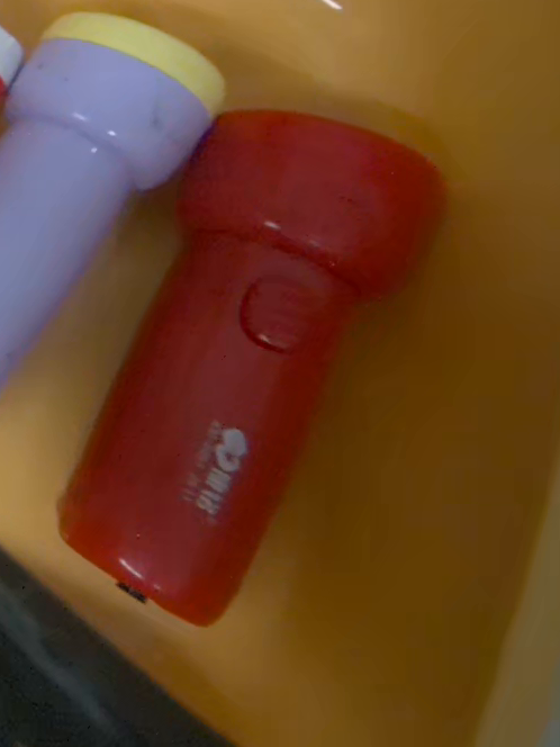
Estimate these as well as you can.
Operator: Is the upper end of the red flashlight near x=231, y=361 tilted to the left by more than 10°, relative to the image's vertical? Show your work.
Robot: Ends: upper x=332, y=121; lower x=133, y=593
Result: nope
